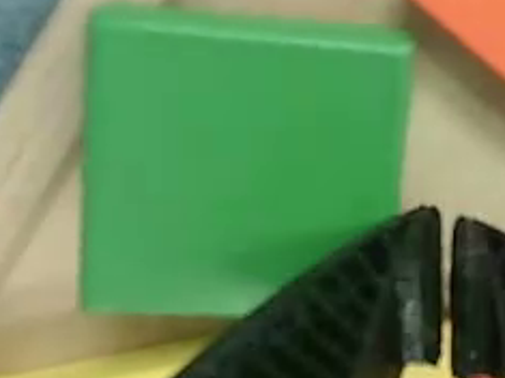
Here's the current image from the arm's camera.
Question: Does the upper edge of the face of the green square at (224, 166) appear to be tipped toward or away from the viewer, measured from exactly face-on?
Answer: Toward.

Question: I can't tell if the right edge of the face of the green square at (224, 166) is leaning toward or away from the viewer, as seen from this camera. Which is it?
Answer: Toward.

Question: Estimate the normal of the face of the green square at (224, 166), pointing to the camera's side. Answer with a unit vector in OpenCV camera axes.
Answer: [-0.12, 0.31, -0.94]

